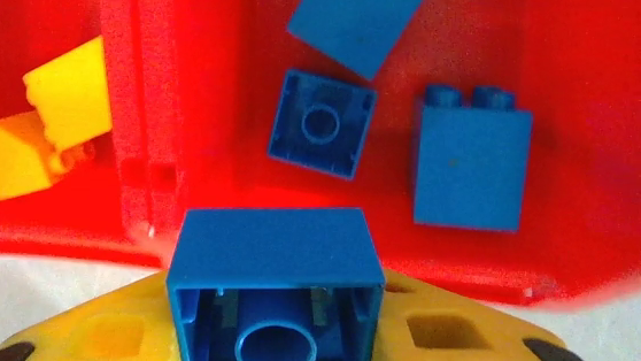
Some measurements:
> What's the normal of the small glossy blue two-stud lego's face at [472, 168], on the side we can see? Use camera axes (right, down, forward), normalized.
x=-0.13, y=0.30, z=-0.95
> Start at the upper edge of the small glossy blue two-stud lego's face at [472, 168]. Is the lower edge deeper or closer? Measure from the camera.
deeper
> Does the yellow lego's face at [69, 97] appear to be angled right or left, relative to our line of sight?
left
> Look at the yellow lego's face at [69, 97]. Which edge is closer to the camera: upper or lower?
upper
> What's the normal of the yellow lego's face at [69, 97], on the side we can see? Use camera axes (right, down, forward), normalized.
x=-0.12, y=0.33, z=-0.94
